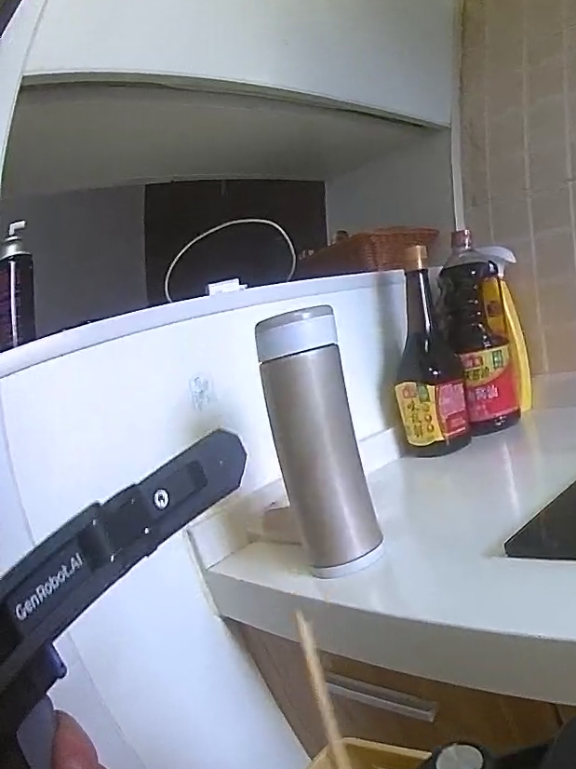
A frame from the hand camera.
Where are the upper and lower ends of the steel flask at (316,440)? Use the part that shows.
(295,309) and (350,568)
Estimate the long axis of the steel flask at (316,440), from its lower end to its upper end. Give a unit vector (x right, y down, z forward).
[-0.21, -0.98, -0.07]
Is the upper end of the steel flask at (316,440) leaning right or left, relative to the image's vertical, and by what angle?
Left by 12°.
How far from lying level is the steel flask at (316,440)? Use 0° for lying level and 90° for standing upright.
88°.
